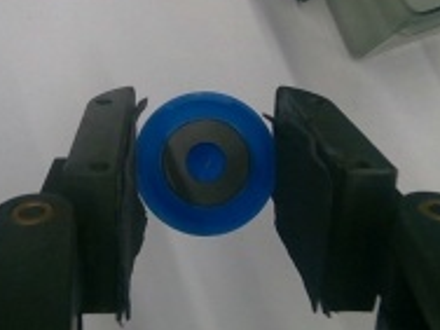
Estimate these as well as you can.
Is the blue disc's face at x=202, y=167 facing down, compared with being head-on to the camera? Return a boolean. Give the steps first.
Normal (right, down, forward): (0.12, 0.17, -0.98)
Result: True
